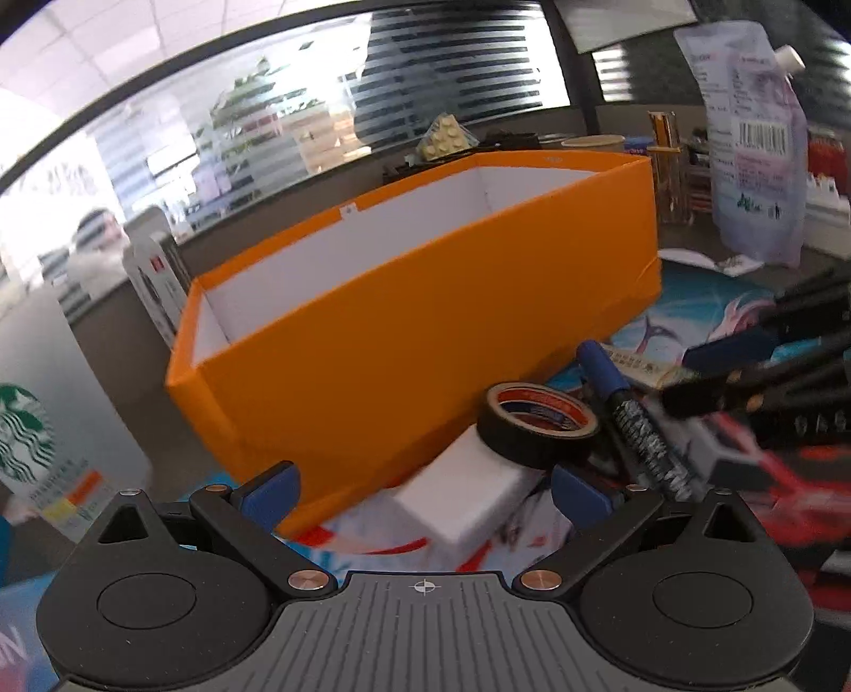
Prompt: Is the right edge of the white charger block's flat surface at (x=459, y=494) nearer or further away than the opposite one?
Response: nearer

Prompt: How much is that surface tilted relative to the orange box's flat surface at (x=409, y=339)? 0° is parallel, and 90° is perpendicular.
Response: 80°

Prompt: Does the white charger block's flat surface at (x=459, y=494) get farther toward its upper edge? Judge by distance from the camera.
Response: yes

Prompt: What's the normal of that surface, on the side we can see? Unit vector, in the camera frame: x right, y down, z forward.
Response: x=-0.23, y=-0.75, z=-0.63

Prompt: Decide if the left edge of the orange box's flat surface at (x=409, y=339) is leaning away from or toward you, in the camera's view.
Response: toward

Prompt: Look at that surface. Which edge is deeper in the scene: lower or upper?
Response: lower

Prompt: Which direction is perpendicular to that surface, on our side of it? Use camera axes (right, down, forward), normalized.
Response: x=0.45, y=0.33, z=-0.83

